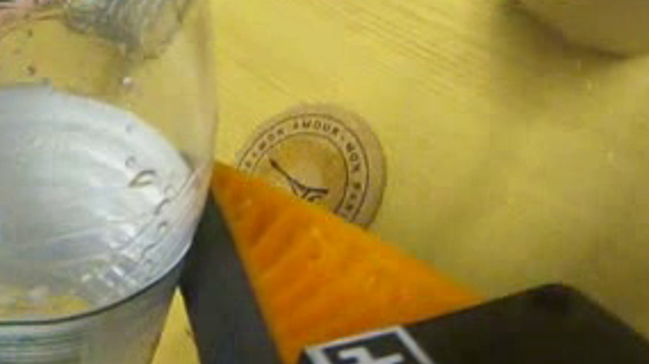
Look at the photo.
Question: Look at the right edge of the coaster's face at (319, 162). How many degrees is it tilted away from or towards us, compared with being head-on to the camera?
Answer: Towards by 40 degrees

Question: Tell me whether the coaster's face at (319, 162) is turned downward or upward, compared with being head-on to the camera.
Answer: Up

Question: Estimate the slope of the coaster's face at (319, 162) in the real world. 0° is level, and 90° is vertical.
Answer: 4 degrees

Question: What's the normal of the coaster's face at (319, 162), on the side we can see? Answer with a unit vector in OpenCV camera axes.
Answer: (-0.62, -0.20, -0.76)

